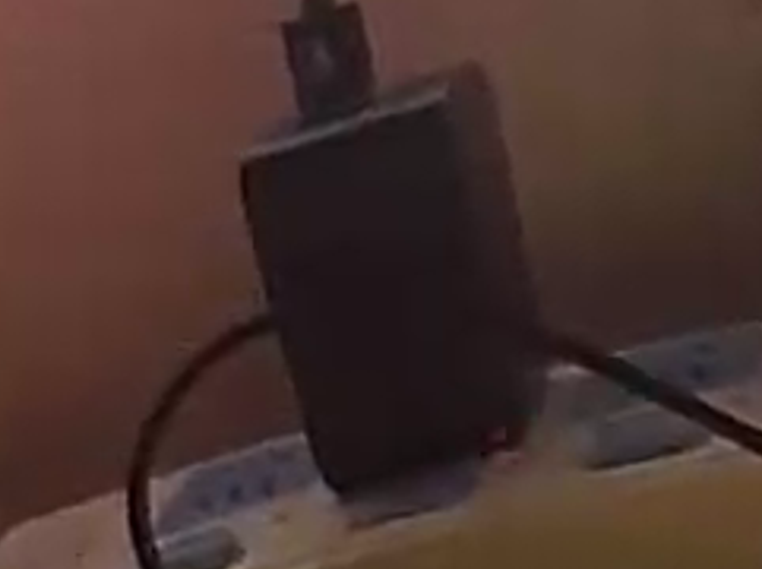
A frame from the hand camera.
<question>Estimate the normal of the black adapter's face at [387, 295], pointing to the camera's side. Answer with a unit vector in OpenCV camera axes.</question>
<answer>x=-0.04, y=0.25, z=-0.97</answer>
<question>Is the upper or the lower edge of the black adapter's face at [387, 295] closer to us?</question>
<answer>the upper edge</answer>
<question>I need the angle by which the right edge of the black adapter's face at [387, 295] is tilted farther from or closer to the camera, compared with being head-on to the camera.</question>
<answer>2° closer to the camera</answer>
